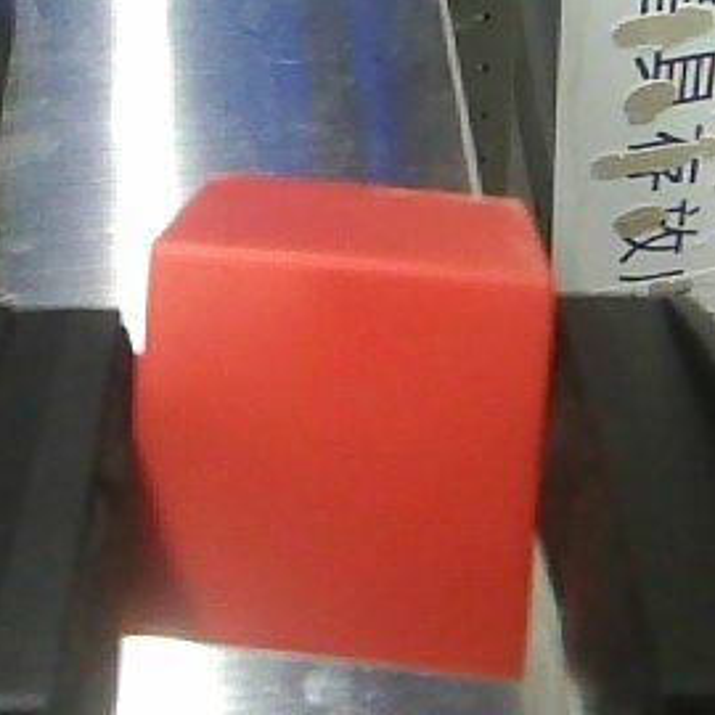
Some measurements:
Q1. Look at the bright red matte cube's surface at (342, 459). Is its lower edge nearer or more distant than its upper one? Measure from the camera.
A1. more distant

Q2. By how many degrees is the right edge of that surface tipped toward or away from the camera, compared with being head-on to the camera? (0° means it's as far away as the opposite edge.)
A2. 4° toward the camera

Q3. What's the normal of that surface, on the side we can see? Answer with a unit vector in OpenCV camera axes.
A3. [-0.05, 0.34, -0.94]

